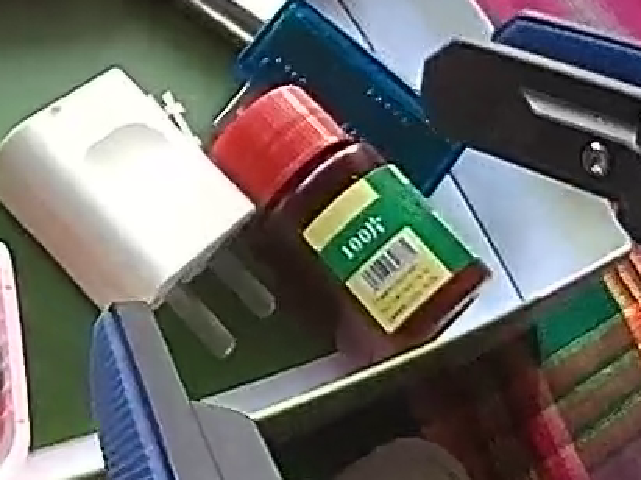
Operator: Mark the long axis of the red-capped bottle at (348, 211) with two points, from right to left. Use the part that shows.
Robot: (454, 317) and (240, 106)
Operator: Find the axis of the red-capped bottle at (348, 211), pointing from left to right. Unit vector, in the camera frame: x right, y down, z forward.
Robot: x=0.68, y=0.68, z=-0.28
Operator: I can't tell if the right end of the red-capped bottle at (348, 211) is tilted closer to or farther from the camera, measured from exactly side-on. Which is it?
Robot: Closer to the camera
